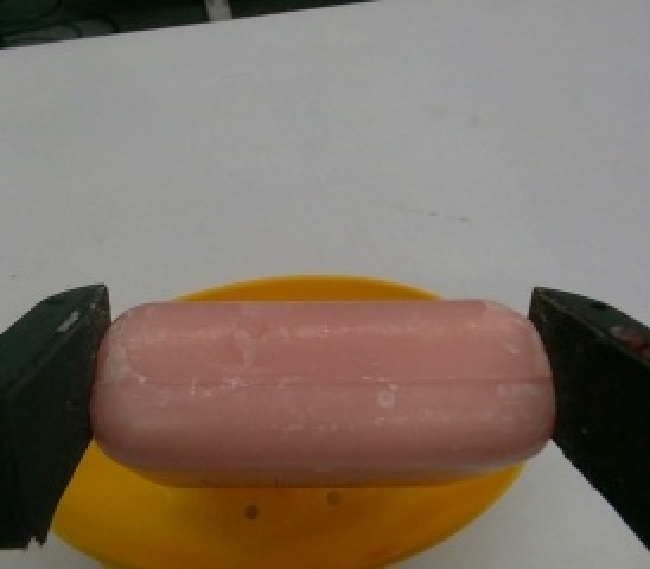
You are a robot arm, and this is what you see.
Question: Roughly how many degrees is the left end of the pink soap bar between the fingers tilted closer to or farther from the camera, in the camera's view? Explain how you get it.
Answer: Ends: left 92,401; right 554,401
Axis, right to left (right, down, forward): (-1.00, 0.00, -0.10)
Result: closer to the camera by 5°

